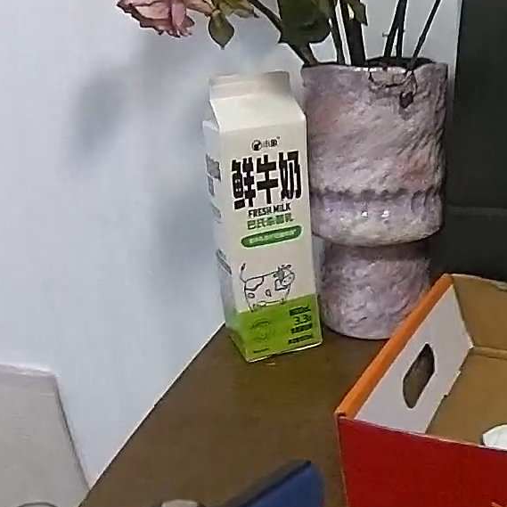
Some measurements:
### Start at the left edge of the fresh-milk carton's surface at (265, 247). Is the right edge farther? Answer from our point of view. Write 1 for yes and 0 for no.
1

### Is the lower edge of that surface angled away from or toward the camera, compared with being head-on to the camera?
Away from the camera

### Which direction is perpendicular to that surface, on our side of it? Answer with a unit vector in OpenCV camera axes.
(0.26, 0.28, -0.92)

